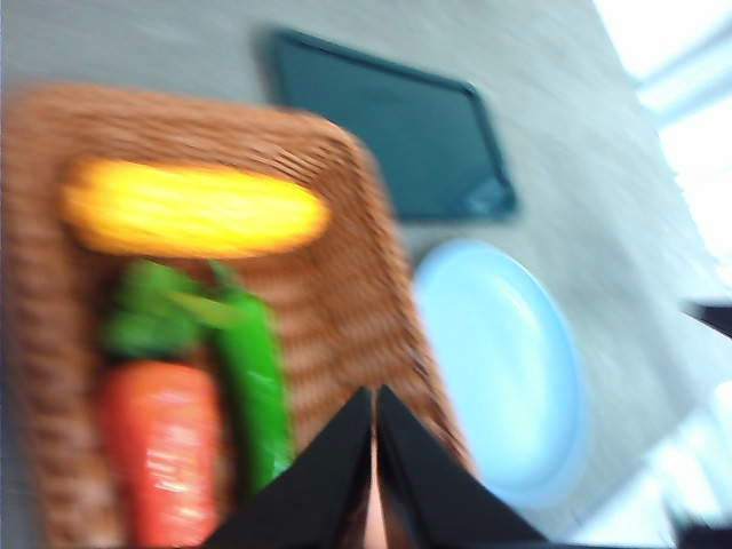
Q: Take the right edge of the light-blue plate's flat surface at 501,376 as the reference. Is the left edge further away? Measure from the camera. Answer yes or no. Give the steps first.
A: Normal (right, down, forward): (0.58, -0.36, -0.73)
Result: no
